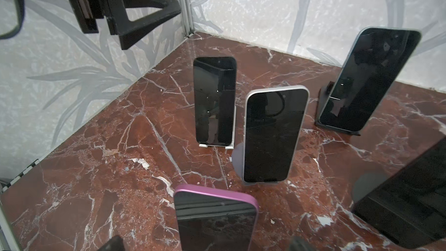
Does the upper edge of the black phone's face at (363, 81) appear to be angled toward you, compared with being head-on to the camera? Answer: yes
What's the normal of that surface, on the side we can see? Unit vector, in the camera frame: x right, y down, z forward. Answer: x=-0.36, y=0.39, z=-0.85
